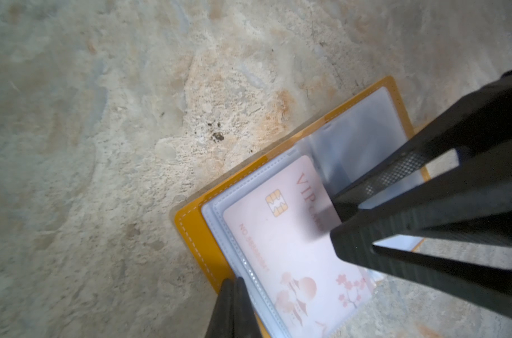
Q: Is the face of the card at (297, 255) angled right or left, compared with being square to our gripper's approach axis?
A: right
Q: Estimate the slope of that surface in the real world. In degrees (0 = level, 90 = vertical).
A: 2°
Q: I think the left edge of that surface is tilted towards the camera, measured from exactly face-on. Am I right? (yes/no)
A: yes
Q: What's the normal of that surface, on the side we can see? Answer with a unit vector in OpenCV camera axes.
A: [0.33, -0.09, -0.94]
